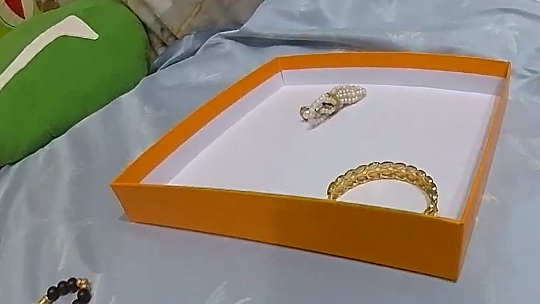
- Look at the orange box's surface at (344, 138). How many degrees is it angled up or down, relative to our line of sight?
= 62 degrees up
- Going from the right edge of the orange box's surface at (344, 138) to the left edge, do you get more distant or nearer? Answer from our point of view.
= more distant
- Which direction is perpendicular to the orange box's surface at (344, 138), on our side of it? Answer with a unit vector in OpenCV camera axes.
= (-0.27, -0.85, -0.45)
